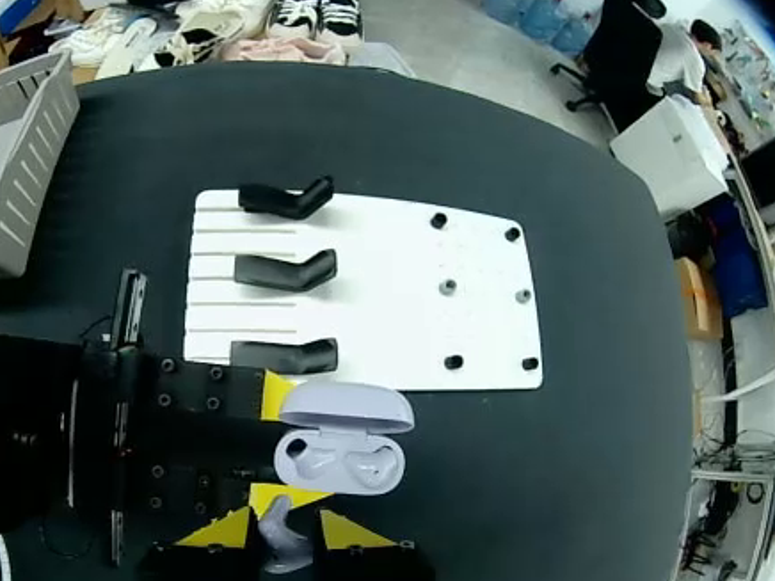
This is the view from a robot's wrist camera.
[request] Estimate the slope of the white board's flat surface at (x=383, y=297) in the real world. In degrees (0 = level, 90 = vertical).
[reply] 1°.
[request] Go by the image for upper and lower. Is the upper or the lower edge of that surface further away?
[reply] Upper.
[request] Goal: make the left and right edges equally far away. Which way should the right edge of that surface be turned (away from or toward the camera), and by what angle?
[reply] Turn it 18° toward the camera.
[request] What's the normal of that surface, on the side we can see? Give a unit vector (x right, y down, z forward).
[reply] (0.31, -0.29, -0.90)
